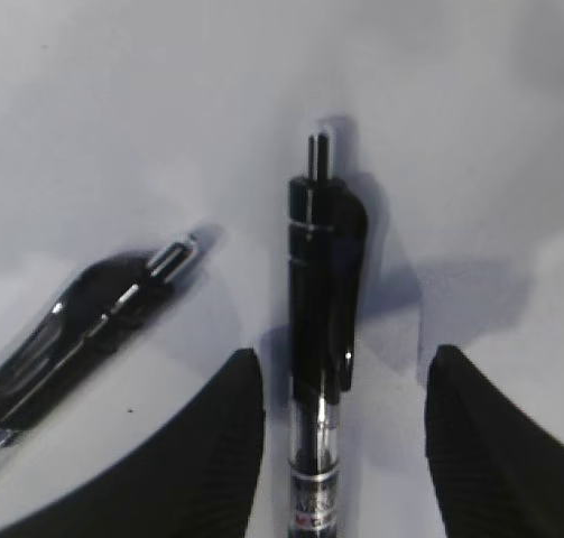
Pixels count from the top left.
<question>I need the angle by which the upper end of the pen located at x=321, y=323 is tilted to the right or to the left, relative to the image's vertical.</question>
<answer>3 degrees right</answer>
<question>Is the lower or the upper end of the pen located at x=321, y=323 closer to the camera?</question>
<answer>Upper</answer>
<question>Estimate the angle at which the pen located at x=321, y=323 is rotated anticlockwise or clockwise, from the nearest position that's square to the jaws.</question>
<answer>3 degrees clockwise</answer>
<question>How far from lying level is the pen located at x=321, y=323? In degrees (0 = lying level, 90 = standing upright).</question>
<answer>2 degrees</answer>
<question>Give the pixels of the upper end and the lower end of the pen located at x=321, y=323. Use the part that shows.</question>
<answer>x=330, y=133 and x=311, y=537</answer>
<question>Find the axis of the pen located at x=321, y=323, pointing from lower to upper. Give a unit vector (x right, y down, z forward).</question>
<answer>(0.02, -0.95, -0.31)</answer>
